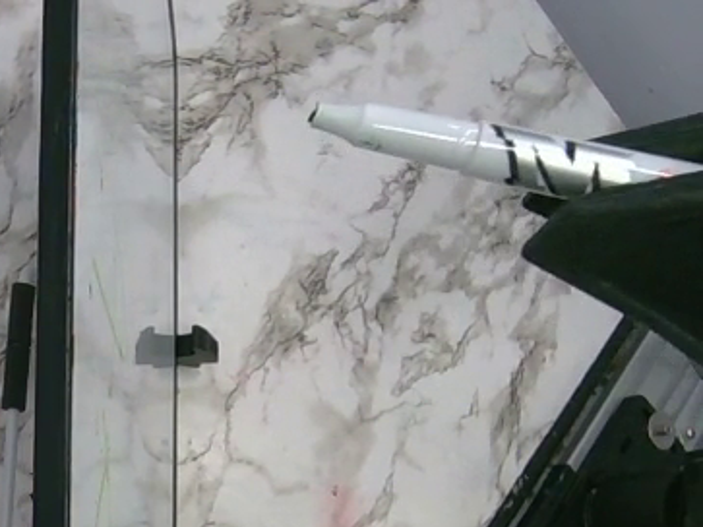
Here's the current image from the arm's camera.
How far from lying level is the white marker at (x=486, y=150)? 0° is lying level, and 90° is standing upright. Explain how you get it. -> Ends: left (x=310, y=117); right (x=693, y=186)
Axis, right to left (right, down, forward): [-0.97, -0.24, -0.09]
Up: [0.62, -0.30, -0.73]
Result: 27°
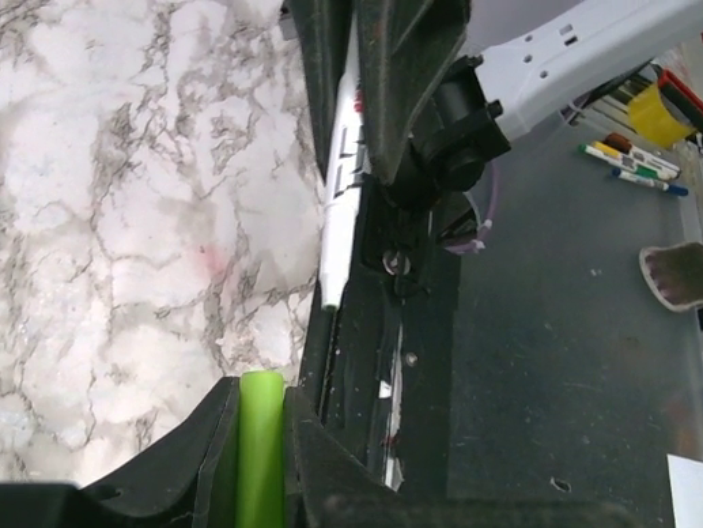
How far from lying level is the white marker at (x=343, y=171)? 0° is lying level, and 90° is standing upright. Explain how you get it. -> Ends: lower (x=333, y=308); upper (x=355, y=14)
Axis, upper to lower (right, down, forward): [-0.06, 0.93, -0.37]
Up: [0.47, -0.43, -0.77]
Result: 8°
